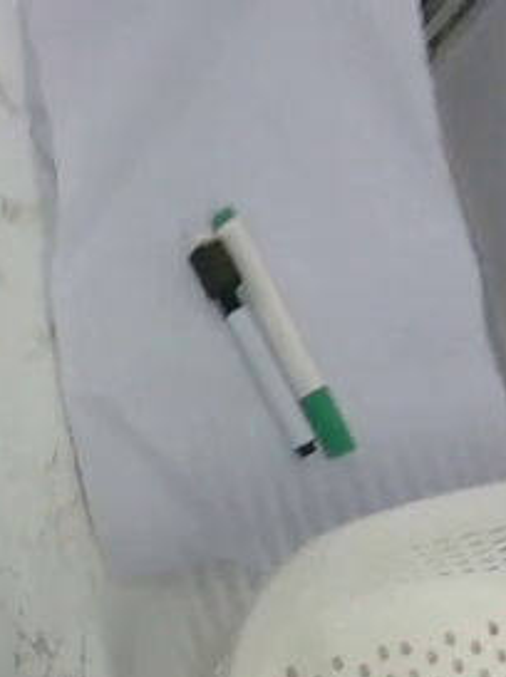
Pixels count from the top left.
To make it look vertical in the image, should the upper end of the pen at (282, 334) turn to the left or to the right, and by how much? Turn it to the right by 26 deg
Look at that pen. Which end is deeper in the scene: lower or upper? The upper end
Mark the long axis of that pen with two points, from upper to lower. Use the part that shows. (220, 210) and (342, 456)
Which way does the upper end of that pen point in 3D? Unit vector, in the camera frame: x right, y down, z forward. [-0.44, -0.87, 0.21]
